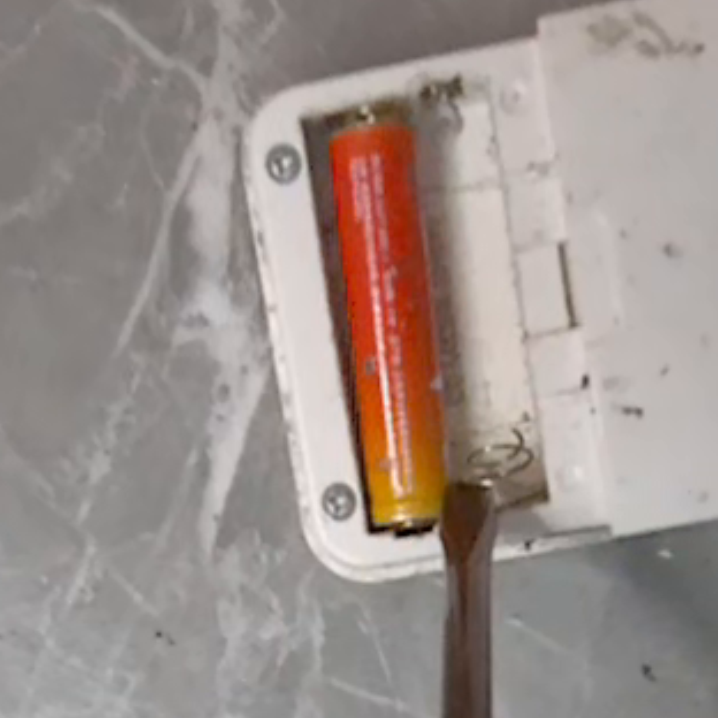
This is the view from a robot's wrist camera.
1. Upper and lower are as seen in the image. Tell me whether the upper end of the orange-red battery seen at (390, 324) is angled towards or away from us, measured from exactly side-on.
away
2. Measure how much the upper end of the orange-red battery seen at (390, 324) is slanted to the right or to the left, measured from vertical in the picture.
left by 7°
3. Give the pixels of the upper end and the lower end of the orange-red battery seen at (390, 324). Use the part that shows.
(364, 104) and (415, 532)
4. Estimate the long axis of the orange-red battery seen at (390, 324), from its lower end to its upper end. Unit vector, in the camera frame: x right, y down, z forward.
x=-0.12, y=-0.98, z=0.17
